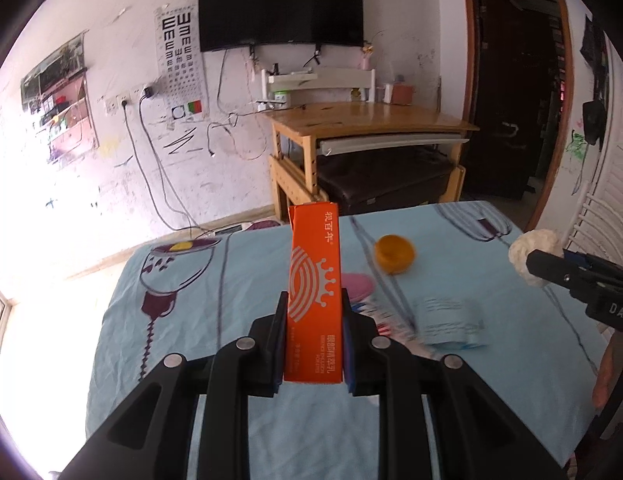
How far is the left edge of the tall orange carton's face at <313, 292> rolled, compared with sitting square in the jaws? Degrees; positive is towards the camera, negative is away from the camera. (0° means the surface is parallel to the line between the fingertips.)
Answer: -5
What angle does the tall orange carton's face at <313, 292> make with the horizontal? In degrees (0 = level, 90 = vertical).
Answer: 17 degrees
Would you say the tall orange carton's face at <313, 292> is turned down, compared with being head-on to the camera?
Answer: No
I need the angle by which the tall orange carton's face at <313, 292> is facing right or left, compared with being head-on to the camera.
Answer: 4 degrees left
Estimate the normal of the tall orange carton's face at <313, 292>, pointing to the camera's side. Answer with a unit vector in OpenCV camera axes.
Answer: (-0.07, -0.55, -0.83)
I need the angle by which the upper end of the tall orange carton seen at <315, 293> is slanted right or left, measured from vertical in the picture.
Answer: 0 degrees
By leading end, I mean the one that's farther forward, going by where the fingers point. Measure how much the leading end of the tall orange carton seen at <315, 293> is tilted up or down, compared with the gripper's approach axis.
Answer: 41 degrees up
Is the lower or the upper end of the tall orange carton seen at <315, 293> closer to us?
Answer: The lower end
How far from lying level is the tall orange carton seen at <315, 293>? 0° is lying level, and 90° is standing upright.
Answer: 16 degrees
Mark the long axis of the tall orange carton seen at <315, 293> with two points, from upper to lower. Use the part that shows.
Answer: <314, 201> and <315, 384>
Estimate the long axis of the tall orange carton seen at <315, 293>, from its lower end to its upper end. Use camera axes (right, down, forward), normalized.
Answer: (0.00, -0.84, 0.55)
